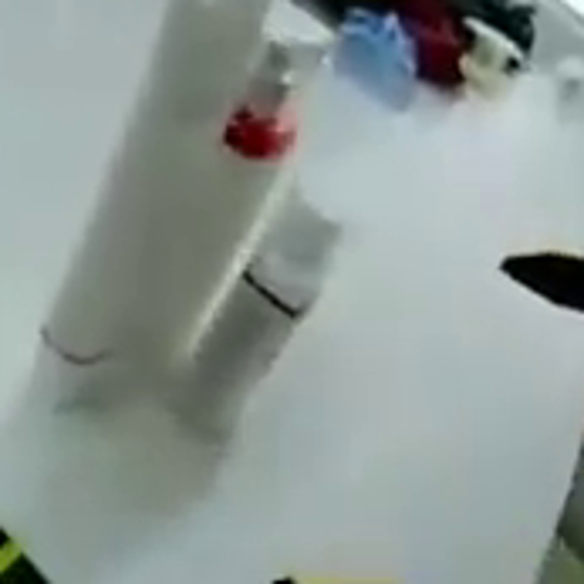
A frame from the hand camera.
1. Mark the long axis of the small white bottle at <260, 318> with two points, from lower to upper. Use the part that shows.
<192, 423> and <320, 209>
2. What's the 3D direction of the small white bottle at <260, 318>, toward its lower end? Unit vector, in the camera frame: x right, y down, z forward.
x=-0.45, y=0.71, z=0.53
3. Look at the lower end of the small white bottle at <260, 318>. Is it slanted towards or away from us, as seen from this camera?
Away.
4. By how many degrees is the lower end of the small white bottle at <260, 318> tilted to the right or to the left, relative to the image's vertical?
Left by 31 degrees.
